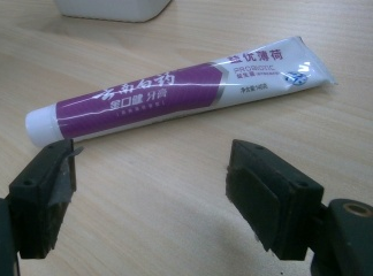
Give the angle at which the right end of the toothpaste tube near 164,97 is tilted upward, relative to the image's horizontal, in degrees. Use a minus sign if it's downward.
14
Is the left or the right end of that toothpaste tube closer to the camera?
Left.
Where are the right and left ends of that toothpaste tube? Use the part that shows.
330,55 and 28,132
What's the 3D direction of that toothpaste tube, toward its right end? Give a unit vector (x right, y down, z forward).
x=0.95, y=-0.24, z=0.17
